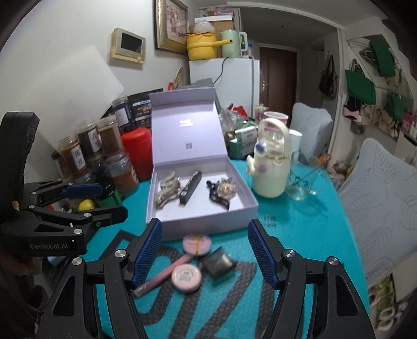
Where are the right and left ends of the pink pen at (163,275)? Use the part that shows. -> (191,252) and (134,296)
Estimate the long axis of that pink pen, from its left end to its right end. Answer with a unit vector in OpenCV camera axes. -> x=0.68, y=-0.45, z=0.58
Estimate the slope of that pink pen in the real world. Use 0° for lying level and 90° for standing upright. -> 3 degrees
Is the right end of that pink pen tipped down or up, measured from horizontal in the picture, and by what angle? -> Up by 38 degrees
